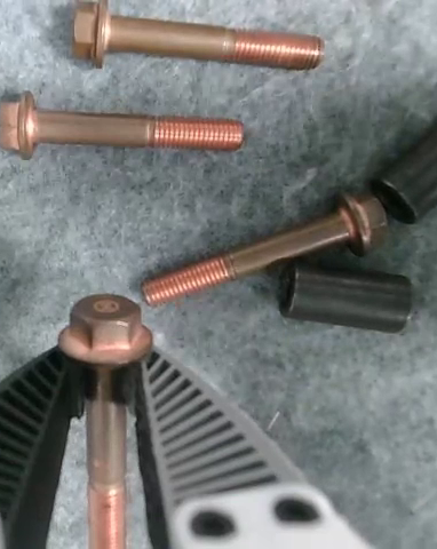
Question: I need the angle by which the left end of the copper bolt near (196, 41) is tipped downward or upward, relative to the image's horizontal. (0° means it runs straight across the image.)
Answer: 6 degrees up.

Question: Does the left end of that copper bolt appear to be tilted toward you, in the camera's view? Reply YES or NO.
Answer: YES

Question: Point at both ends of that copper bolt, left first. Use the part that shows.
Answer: (74, 28) and (323, 55)

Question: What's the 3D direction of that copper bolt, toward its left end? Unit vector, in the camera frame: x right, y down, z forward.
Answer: (-0.97, -0.09, -0.24)

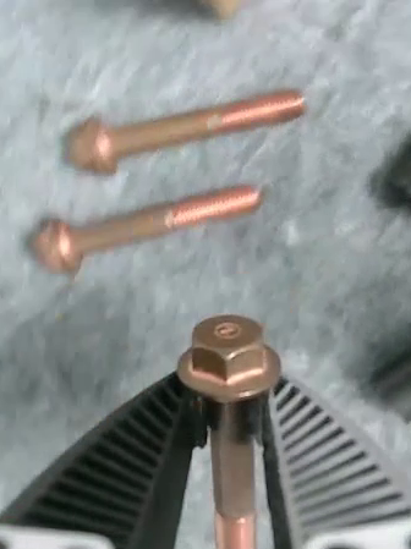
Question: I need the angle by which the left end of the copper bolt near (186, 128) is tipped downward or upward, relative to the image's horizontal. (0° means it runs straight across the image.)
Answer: 12 degrees down.

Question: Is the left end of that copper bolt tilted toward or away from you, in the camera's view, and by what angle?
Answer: 4 degrees away.

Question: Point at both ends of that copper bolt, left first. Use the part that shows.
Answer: (68, 153) and (303, 102)

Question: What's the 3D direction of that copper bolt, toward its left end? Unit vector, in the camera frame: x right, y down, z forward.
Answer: (-0.98, 0.20, 0.09)

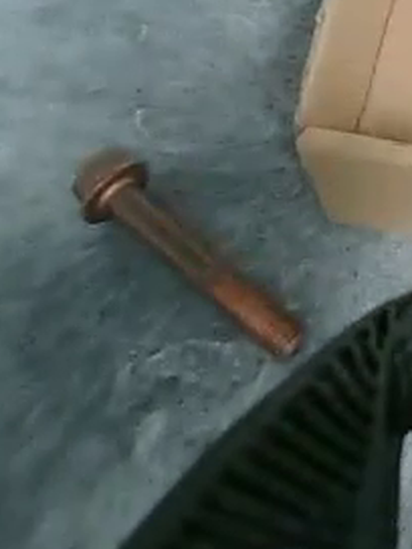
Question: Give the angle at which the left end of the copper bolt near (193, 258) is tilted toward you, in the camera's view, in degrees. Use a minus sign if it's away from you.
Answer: -21

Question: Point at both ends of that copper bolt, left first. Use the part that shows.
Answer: (81, 162) and (298, 347)

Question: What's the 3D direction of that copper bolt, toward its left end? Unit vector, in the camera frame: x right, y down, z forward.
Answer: (-0.69, -0.64, 0.34)

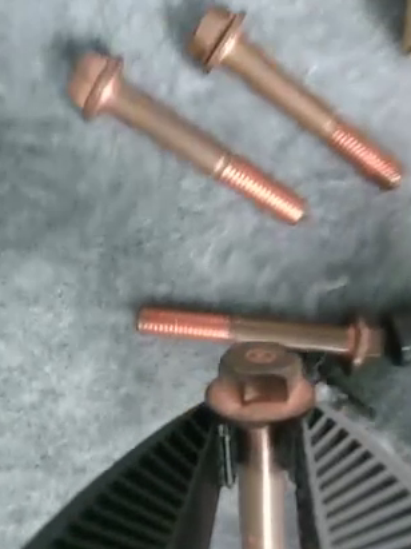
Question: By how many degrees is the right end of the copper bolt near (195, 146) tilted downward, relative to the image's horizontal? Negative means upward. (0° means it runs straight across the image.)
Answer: 32

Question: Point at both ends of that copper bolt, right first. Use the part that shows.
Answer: (303, 214) and (73, 69)

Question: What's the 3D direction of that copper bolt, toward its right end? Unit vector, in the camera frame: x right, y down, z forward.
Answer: (0.86, 0.47, 0.19)

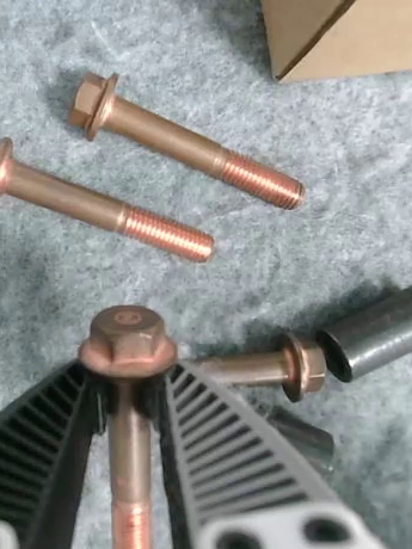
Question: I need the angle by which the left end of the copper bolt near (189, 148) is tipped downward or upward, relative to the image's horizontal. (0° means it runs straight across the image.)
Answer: 25 degrees up.

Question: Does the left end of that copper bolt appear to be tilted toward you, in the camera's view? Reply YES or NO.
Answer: YES

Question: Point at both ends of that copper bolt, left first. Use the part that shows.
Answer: (75, 96) and (303, 200)

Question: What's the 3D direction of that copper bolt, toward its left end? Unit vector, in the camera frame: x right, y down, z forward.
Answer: (-0.88, -0.37, -0.31)

